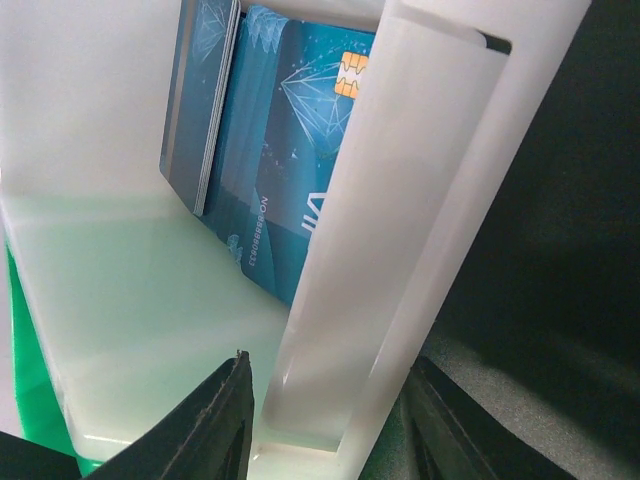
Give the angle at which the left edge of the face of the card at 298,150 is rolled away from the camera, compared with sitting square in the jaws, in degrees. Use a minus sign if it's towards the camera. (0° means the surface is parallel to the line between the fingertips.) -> 43
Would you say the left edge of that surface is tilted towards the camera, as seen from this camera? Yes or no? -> no
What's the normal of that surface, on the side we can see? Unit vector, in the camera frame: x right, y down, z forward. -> x=-0.69, y=0.11, z=-0.71
